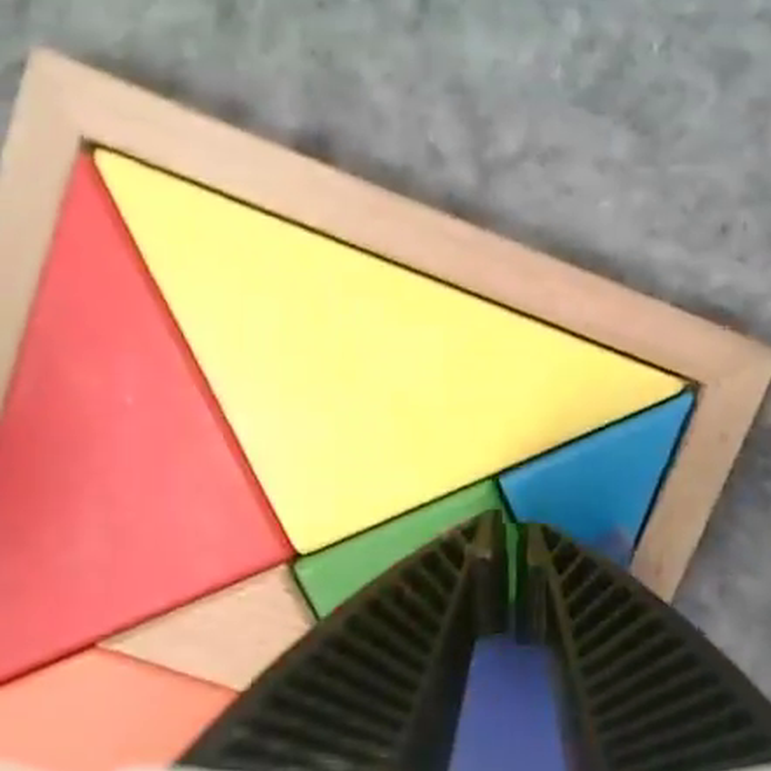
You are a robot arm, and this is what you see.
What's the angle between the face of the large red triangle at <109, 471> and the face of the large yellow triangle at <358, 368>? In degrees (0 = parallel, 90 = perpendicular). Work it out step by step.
Normal (right, down, forward): x=-0.20, y=0.14, z=-0.97
Other normal: x=-0.18, y=0.15, z=-0.97
Result: 1 degree

